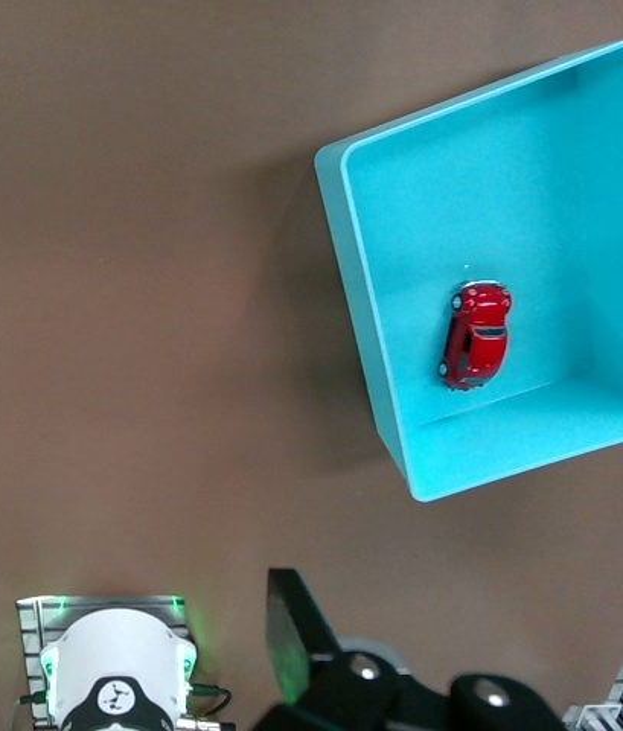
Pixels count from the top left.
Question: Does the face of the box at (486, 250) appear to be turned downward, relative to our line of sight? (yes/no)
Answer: yes

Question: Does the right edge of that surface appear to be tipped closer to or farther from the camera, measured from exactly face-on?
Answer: farther

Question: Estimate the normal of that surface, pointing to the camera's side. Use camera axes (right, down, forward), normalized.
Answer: (0.28, 0.38, -0.88)

